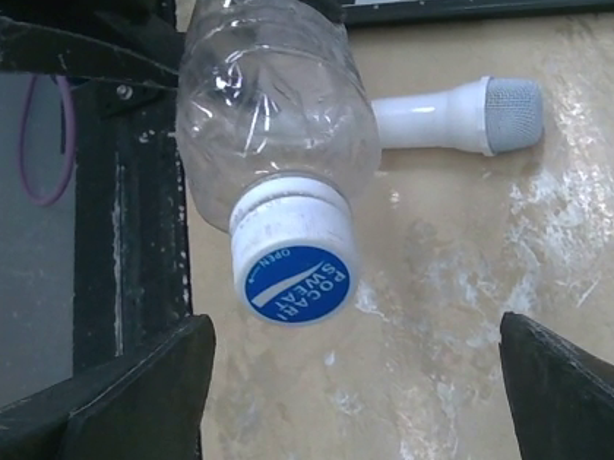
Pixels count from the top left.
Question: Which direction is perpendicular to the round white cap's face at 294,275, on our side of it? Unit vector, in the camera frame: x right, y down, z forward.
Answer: [0.07, 0.58, -0.81]

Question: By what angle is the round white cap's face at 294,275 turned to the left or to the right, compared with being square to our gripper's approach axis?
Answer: right by 8 degrees

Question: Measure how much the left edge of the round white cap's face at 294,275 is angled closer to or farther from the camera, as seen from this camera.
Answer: closer by 4 degrees

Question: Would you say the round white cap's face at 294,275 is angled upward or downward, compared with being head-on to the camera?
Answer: down

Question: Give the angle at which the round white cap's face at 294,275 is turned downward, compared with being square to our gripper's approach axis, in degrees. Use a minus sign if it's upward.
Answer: -11

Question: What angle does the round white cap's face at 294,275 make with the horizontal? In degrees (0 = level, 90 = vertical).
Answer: 60 degrees

